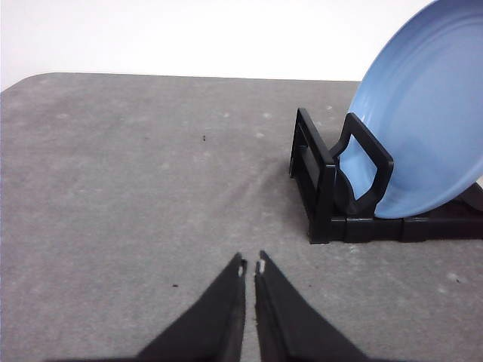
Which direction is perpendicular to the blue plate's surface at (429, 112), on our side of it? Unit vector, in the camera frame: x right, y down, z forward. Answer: [-0.93, -0.28, -0.22]
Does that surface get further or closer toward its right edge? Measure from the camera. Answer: Closer
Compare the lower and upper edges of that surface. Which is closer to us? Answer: Lower
